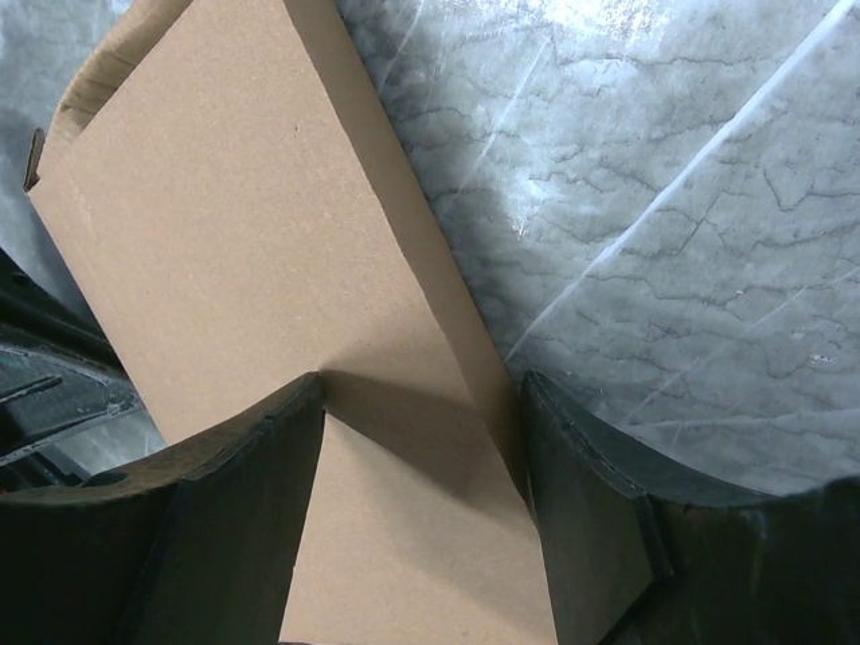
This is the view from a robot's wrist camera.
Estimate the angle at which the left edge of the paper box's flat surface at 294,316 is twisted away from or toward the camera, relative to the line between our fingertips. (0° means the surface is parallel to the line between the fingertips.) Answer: 27° away from the camera
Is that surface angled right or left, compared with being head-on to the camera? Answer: left
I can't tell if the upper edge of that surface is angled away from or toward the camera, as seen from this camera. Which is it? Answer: toward the camera
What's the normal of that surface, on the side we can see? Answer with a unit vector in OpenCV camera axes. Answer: (-0.48, 0.34, -0.81)
